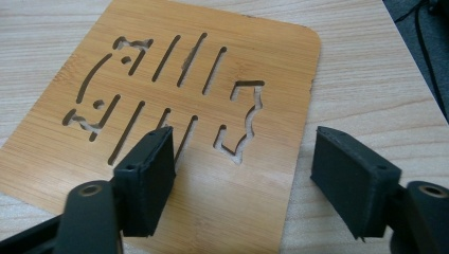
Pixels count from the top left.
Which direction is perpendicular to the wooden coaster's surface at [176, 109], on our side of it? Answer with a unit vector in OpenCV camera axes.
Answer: (-0.05, -0.40, -0.91)
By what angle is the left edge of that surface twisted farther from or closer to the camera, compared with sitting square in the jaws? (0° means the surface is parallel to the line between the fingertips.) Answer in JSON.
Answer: {"direction": "farther", "degrees": 3}
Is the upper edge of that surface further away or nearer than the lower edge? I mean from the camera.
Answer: Further away.
